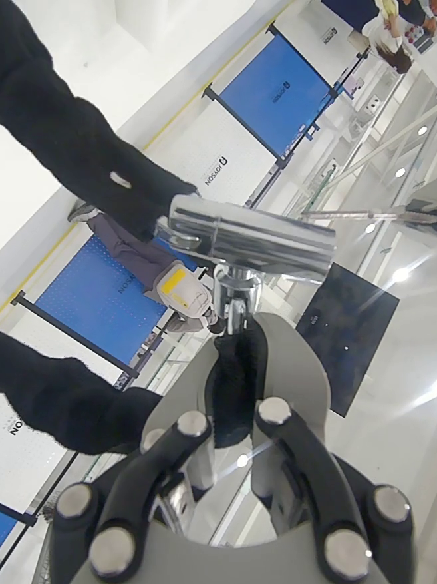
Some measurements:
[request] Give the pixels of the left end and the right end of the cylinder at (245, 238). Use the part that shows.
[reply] (158, 216) and (332, 261)
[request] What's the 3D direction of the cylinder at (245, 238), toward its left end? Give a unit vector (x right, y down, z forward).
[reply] [-0.97, -0.25, 0.03]
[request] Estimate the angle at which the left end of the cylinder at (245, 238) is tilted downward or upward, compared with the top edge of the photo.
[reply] upward by 14 degrees
